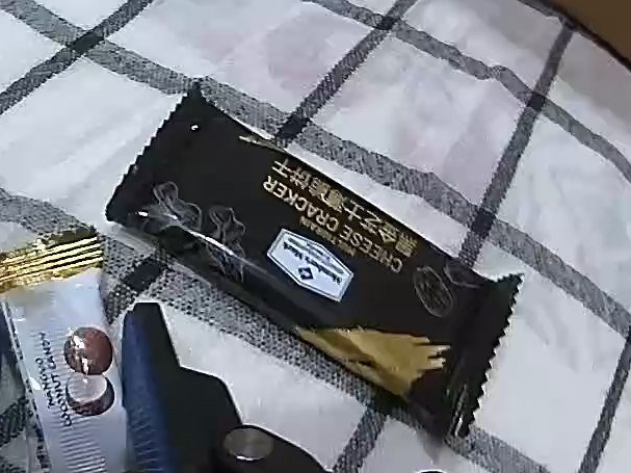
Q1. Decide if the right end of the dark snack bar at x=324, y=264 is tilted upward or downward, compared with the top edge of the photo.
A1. down

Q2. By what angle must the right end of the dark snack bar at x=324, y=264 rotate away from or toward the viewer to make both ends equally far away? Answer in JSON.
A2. {"turn": "toward", "degrees": 2}

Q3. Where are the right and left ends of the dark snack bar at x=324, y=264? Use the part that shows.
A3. x=497, y=386 and x=146, y=143

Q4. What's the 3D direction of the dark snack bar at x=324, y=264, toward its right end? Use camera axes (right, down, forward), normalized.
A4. (0.83, 0.56, 0.00)

